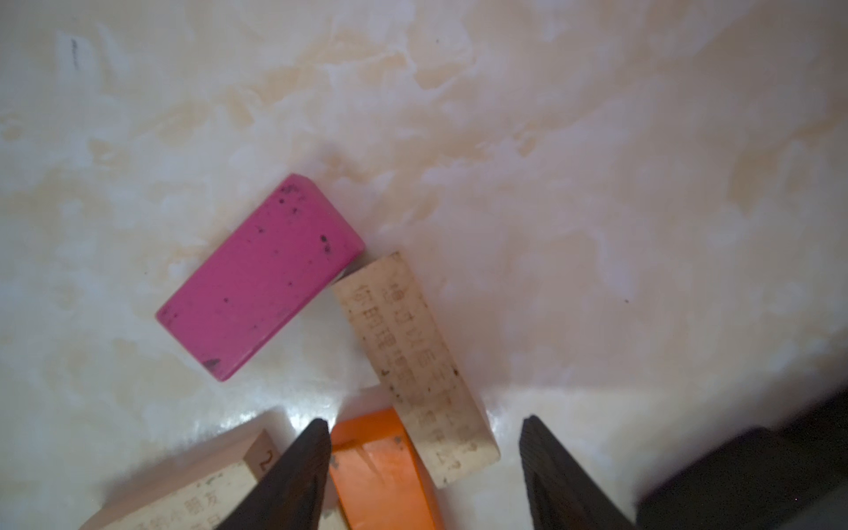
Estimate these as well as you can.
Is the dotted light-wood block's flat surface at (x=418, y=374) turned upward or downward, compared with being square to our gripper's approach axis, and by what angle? Up by 16°.
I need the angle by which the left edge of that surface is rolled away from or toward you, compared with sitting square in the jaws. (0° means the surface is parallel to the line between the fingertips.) Toward by 1°.
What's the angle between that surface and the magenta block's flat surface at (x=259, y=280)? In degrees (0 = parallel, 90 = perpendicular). 1°.
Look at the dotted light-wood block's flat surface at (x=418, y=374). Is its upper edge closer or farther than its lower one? Closer.
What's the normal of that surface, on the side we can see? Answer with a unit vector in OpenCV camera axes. [0.02, 0.17, -0.98]
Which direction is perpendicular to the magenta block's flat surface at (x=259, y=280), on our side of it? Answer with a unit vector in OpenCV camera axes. [0.03, 0.18, -0.98]
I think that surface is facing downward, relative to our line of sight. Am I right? Yes.
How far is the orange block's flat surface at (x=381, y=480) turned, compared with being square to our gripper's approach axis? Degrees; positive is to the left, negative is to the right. -1
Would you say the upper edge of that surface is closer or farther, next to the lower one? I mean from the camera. Closer.
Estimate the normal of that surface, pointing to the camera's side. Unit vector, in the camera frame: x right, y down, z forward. [0.02, 0.16, -0.99]
